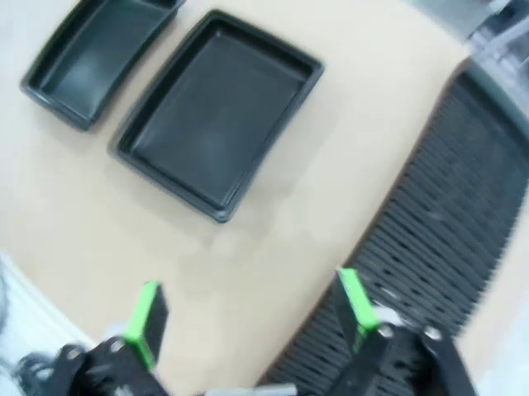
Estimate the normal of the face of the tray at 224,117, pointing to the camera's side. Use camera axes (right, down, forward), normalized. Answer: x=0.04, y=-0.05, z=-1.00
